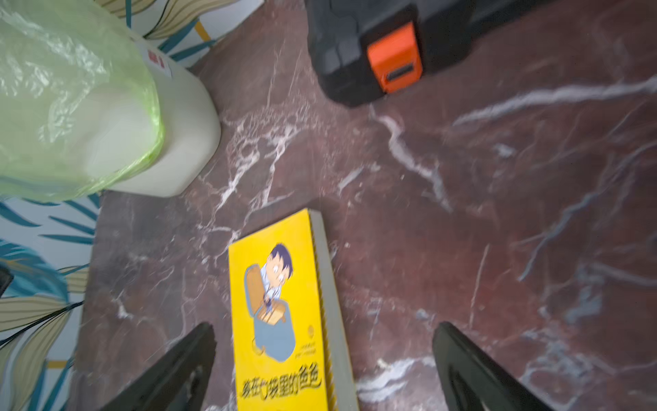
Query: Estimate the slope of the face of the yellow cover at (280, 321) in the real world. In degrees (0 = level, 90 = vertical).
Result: 5 deg
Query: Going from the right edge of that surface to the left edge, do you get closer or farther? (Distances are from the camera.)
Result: Farther
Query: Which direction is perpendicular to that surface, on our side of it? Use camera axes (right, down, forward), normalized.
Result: [-0.57, -0.18, -0.80]
